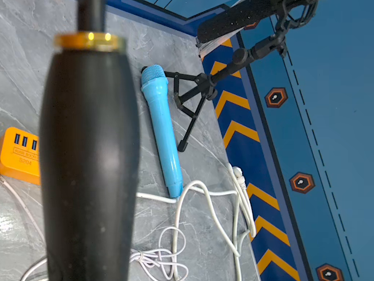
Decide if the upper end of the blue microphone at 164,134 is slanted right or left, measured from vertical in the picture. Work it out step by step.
Ends: upper 149,65; lower 177,199
Result: Left.
